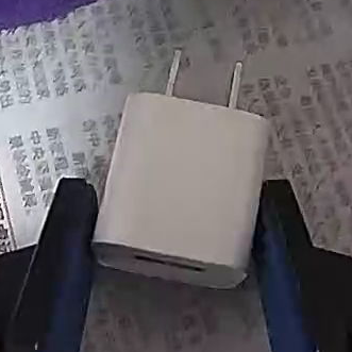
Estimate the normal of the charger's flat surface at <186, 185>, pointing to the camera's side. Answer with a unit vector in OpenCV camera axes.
(0.04, -0.25, -0.97)
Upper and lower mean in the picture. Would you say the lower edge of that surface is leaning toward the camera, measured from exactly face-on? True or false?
True
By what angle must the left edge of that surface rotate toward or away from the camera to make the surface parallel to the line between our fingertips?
Turn it 1° away from the camera
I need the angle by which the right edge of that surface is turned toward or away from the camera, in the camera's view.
3° away from the camera
